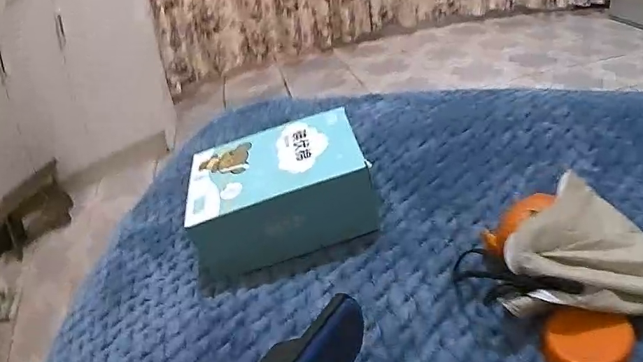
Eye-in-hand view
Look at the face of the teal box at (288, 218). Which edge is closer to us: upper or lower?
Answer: The upper edge.
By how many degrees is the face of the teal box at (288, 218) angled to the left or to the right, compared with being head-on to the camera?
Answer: 6 degrees to the right.
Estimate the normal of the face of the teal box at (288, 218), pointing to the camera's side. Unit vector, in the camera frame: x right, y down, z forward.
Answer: (0.14, 0.51, -0.85)
